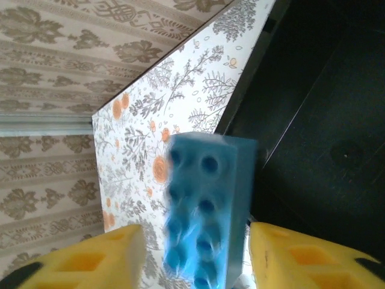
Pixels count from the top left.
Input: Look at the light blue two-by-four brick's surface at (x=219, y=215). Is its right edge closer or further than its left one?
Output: Closer.
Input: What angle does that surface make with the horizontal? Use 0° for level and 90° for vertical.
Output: 28°.
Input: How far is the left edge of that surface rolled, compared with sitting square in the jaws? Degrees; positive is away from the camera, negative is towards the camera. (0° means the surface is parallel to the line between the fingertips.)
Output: 21
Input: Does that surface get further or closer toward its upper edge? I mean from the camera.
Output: Closer.
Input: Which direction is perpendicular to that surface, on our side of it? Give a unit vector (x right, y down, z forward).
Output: x=-0.37, y=0.18, z=-0.91
